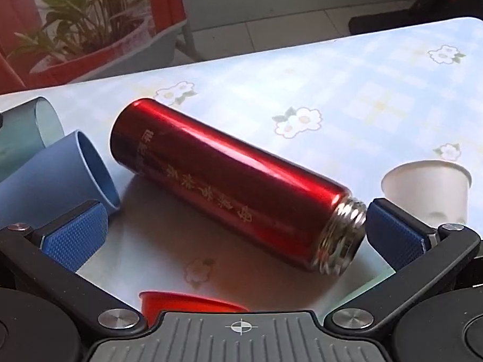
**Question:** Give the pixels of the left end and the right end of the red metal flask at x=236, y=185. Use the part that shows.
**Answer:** x=117, y=118 and x=359, y=246

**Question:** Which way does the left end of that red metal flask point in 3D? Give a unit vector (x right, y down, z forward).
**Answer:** x=-0.80, y=-0.42, z=0.42

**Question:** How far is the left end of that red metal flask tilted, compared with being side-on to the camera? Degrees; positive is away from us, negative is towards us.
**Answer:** 29

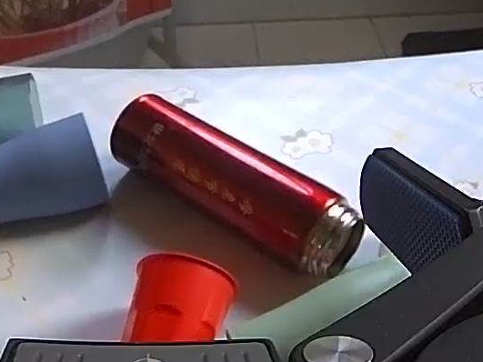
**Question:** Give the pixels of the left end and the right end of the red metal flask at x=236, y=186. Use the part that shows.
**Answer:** x=119, y=114 and x=353, y=255

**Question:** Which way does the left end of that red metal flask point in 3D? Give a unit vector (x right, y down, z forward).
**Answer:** x=-0.77, y=-0.46, z=0.44

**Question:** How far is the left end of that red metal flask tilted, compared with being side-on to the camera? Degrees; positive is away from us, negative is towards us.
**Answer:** 27

